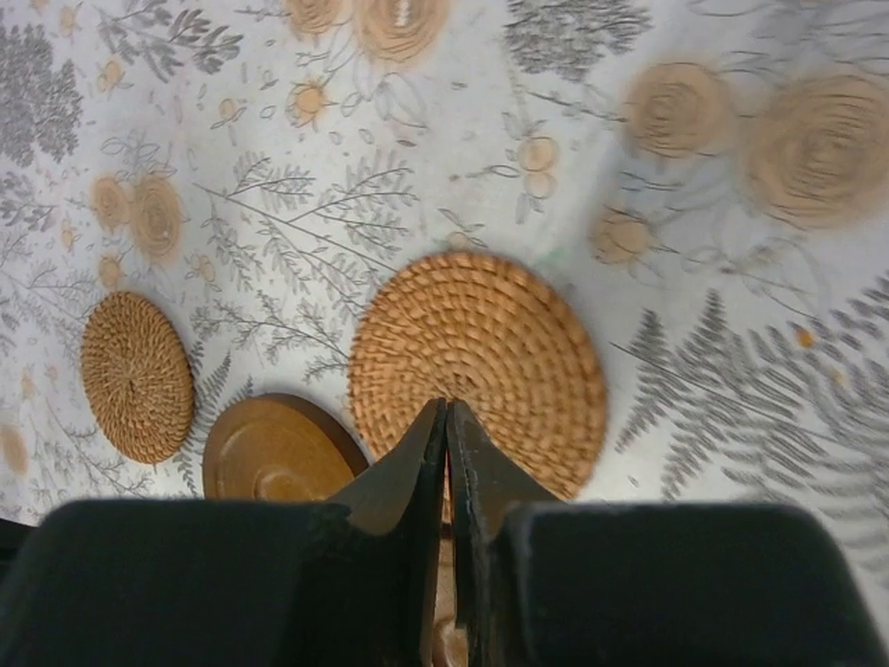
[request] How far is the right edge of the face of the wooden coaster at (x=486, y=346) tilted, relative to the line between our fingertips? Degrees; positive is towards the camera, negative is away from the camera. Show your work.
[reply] Normal (right, down, forward): (-0.49, 0.13, -0.86)
Line between the fingertips: (1.00, 0.00, -0.02)
Result: 28
